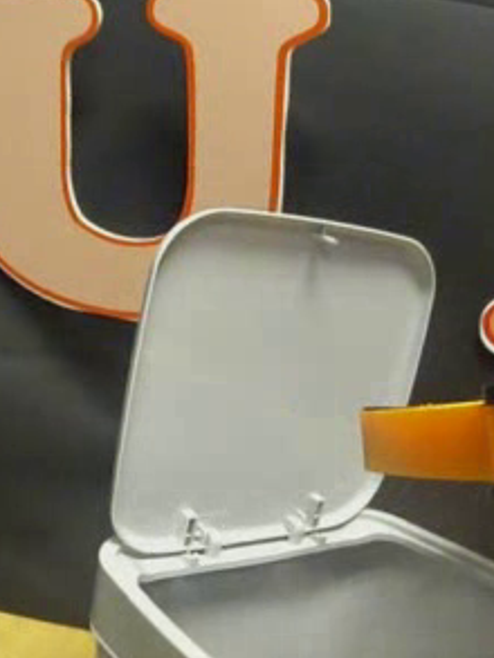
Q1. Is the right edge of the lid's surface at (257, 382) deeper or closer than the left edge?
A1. deeper

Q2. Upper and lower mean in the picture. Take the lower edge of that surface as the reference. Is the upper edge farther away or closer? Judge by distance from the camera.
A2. closer

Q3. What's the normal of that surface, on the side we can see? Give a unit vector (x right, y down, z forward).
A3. [0.60, 0.25, -0.76]

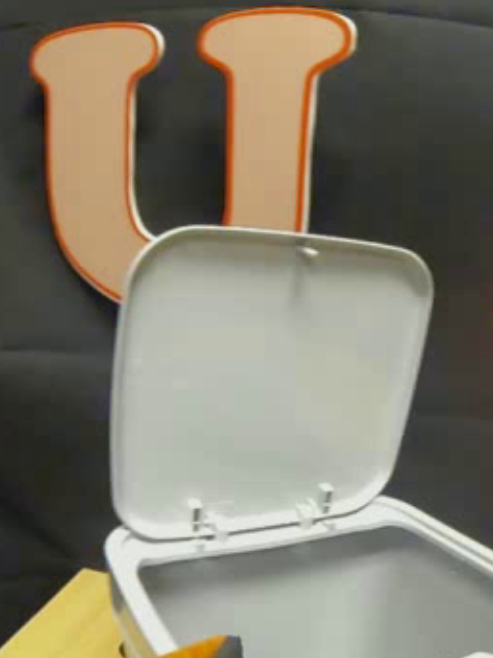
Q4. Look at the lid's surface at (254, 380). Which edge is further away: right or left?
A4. the right edge

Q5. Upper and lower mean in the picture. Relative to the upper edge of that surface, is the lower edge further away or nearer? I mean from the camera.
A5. further away

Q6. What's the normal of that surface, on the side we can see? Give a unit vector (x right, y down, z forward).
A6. [0.44, 0.27, -0.86]

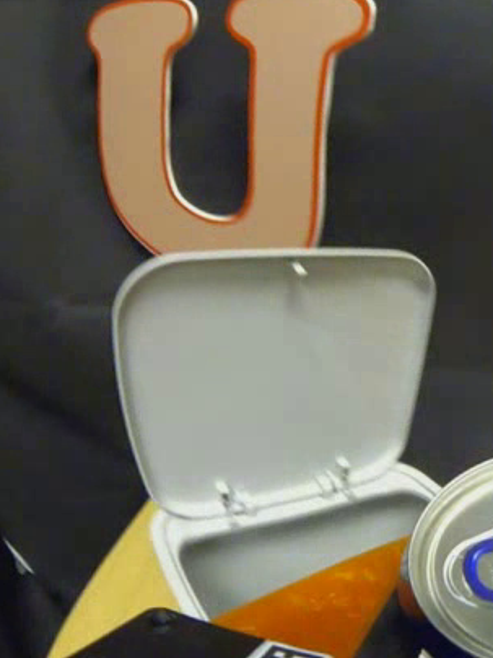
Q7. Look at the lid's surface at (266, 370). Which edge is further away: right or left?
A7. the right edge

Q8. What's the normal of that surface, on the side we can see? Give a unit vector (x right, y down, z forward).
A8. [0.33, 0.43, -0.84]

